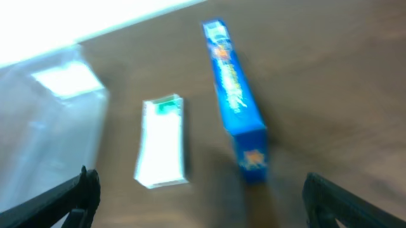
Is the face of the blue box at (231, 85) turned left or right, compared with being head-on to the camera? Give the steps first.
Normal (right, down, forward): (-0.26, -0.61, -0.75)
Result: Left
